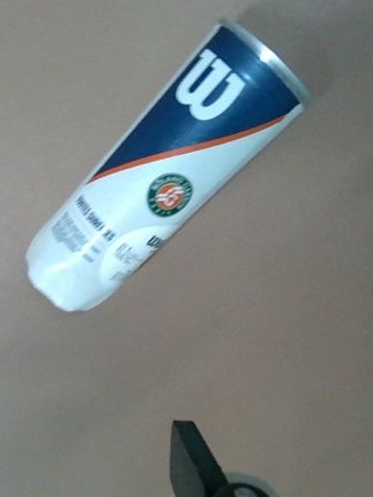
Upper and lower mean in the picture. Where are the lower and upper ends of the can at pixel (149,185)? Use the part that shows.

(45,296) and (273,52)

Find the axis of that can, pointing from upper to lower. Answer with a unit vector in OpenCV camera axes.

x=-0.70, y=0.68, z=0.20

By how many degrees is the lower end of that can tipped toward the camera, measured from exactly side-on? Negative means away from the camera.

-10

